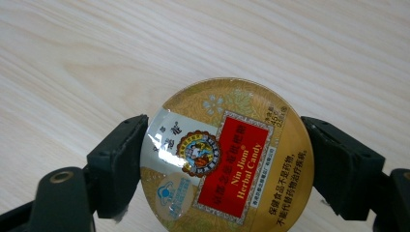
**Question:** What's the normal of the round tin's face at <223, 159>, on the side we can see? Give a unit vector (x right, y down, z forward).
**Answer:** x=-0.02, y=-0.11, z=-0.99

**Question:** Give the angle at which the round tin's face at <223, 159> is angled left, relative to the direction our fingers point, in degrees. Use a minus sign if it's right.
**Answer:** 2

